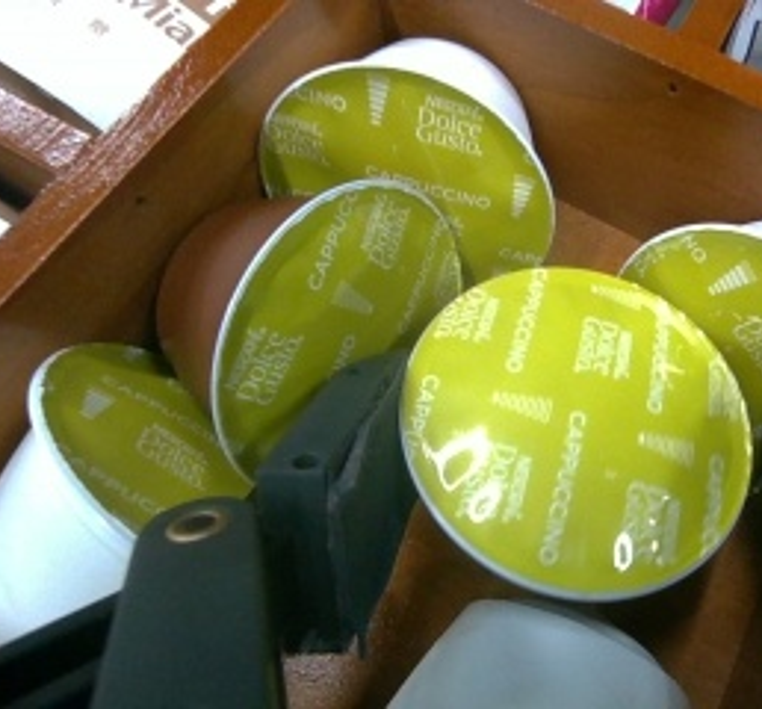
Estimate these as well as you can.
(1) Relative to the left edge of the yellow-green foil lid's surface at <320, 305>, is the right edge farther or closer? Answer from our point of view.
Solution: Farther.
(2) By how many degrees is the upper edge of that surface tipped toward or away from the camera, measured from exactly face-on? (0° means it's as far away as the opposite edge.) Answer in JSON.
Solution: {"direction": "toward", "degrees": 16}
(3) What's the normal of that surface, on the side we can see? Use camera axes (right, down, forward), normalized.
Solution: x=0.71, y=0.25, z=-0.66
